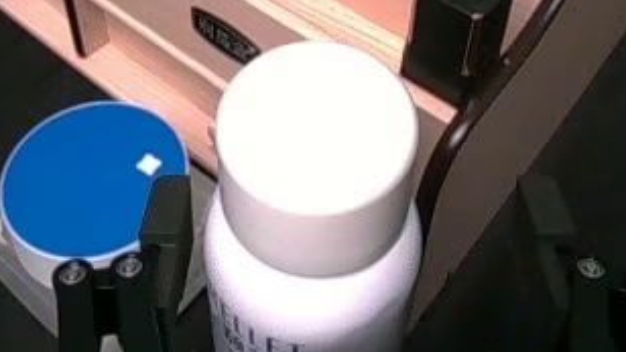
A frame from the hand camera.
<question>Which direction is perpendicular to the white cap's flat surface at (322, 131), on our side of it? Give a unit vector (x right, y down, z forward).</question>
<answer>x=-0.01, y=-0.42, z=-0.91</answer>
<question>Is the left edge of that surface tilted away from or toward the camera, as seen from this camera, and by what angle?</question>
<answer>0 deg</answer>
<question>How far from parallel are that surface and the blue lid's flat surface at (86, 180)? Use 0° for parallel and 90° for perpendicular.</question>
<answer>10 deg</answer>
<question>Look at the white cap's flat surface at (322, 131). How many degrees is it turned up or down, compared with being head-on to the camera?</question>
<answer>up by 28 deg</answer>
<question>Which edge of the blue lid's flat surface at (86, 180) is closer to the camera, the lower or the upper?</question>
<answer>lower</answer>
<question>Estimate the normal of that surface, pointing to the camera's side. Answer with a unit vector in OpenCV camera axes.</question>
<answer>x=0.00, y=-0.57, z=-0.82</answer>
